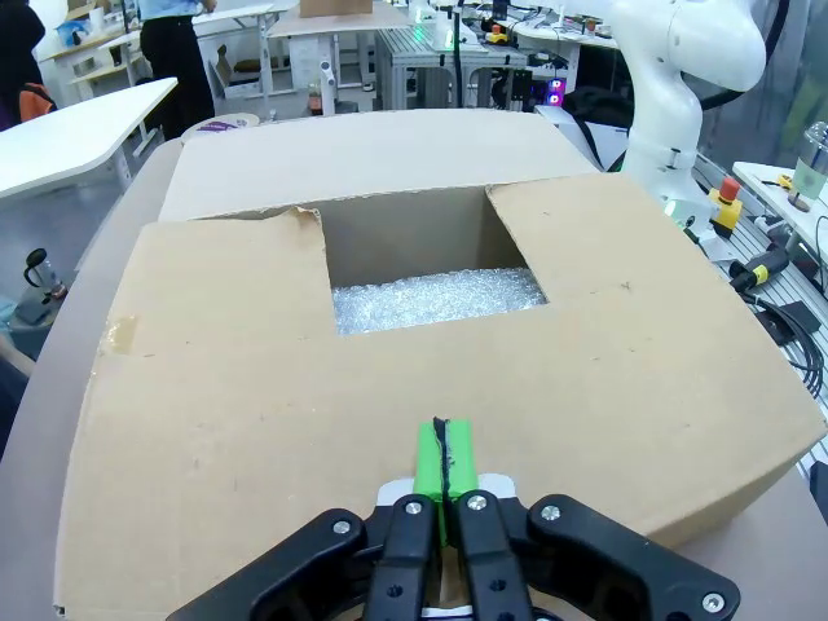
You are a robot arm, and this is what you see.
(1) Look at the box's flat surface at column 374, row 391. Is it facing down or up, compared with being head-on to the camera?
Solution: up
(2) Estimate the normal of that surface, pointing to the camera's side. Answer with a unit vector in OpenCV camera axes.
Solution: (-0.01, -0.77, -0.64)
